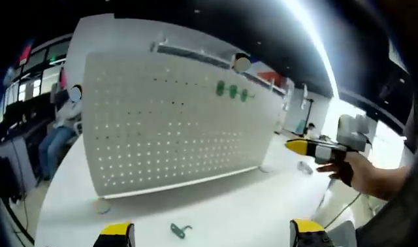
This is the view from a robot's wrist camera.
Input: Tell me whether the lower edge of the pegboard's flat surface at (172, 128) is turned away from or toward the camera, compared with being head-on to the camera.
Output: Away from the camera
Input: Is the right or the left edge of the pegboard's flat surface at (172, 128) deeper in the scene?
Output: The right edge
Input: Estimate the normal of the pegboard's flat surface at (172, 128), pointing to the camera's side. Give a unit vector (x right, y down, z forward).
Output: (0.55, 0.27, -0.79)
